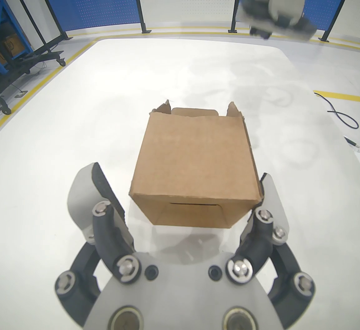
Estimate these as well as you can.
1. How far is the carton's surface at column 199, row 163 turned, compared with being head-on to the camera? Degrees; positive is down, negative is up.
-36
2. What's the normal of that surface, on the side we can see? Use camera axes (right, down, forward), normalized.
x=-0.04, y=-0.58, z=-0.81
